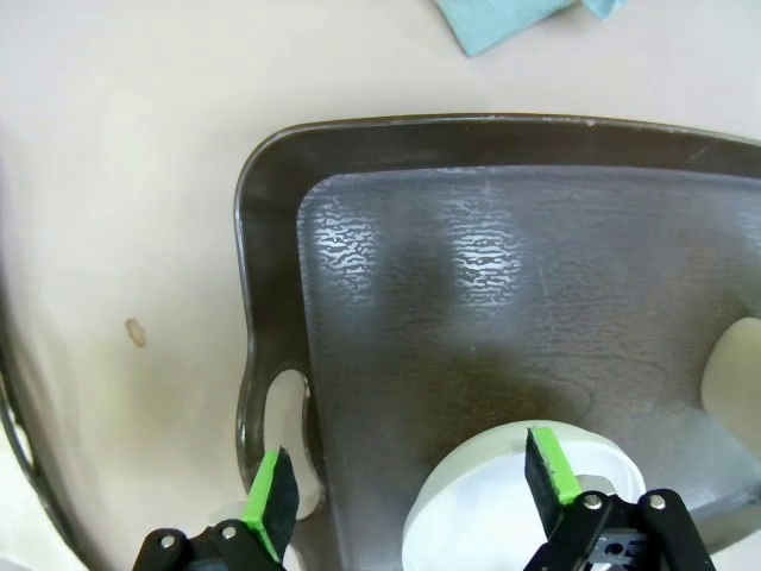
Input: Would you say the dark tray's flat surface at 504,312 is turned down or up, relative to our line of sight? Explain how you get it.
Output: Normal (right, down, forward): [0.00, 0.21, -0.98]
Result: Down.
